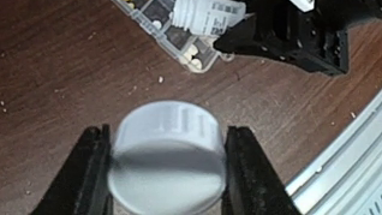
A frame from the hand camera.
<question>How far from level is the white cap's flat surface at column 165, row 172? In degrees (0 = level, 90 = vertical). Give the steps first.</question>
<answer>Normal (right, down, forward): [0.01, 0.47, -0.88]
Up: [0.41, -0.03, -0.91]
Result: 37°</answer>
